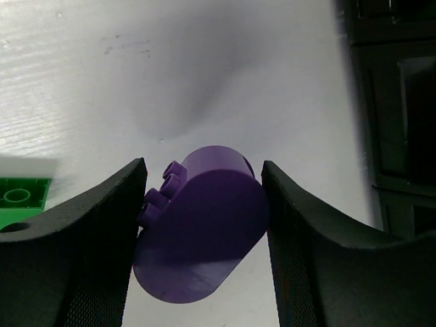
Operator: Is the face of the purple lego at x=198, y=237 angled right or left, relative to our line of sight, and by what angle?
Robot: right by 5 deg
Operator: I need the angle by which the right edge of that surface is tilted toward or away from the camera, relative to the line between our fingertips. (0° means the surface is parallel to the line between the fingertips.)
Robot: away from the camera by 7 deg
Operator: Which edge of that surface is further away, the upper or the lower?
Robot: the lower edge
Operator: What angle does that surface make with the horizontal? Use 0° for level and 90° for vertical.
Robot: 11 deg
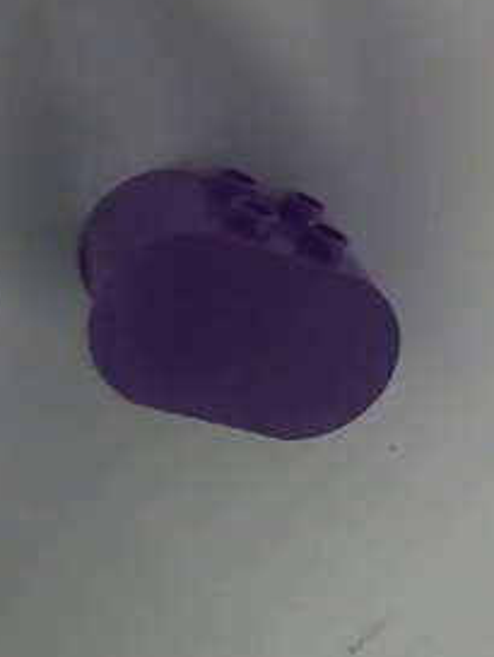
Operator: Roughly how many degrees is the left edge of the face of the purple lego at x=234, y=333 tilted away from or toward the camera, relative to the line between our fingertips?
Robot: toward the camera by 17 deg
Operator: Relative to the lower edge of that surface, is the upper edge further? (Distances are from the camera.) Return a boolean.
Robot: false
